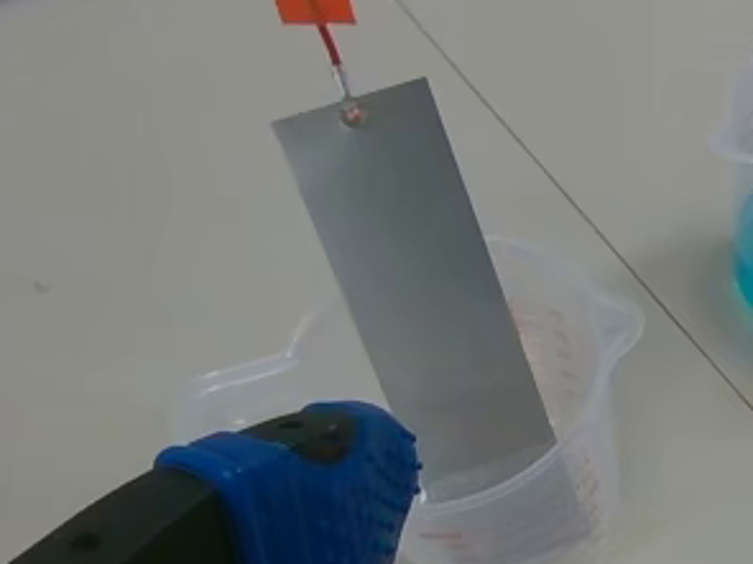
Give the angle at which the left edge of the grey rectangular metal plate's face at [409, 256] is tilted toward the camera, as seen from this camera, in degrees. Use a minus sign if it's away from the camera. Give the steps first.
Normal (right, down, forward): x=-0.08, y=0.15, z=-0.99
Result: -3
